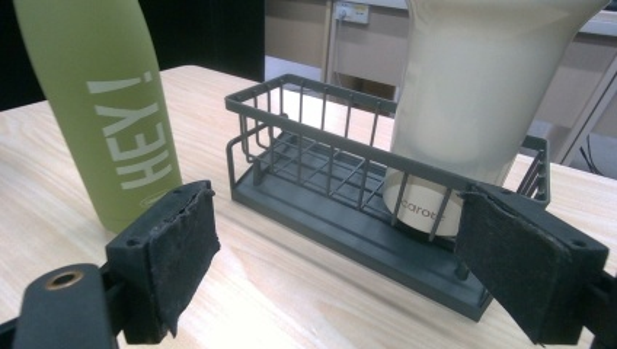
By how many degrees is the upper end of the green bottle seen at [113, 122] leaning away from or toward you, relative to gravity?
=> 0 deg
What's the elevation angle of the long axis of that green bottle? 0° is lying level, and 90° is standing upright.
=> 90 deg
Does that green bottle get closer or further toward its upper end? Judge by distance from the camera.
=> closer
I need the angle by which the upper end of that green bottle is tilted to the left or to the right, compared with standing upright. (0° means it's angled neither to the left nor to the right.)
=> 0 deg
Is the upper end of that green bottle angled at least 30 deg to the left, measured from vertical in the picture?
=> no
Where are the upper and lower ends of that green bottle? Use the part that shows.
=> [74, 0] and [144, 224]
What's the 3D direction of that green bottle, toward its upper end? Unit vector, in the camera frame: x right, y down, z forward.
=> (0.06, -0.83, -0.56)
